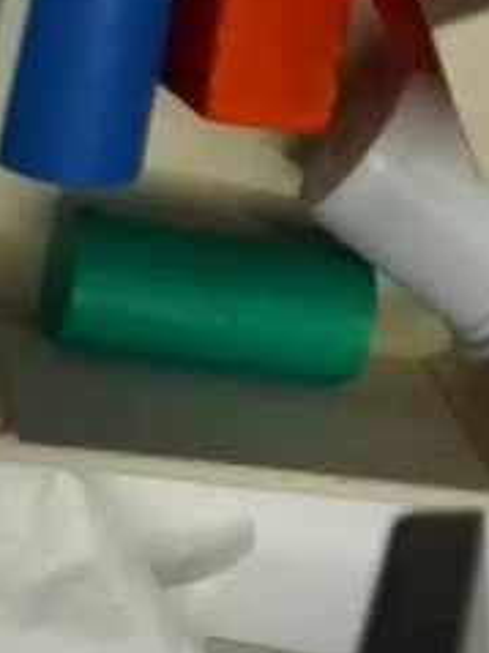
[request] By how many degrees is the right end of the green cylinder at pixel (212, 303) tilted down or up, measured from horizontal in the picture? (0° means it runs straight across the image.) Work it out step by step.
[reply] Ends: right (375, 326); left (44, 278)
Result: 8 degrees down.
